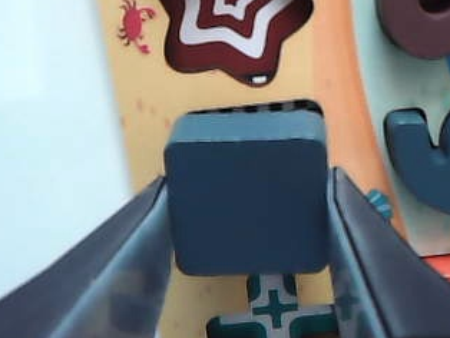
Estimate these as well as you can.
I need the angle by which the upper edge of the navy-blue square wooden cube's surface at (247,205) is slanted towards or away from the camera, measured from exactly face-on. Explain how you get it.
Normal (right, down, forward): (-0.12, 0.42, -0.90)
Result: 28 degrees towards
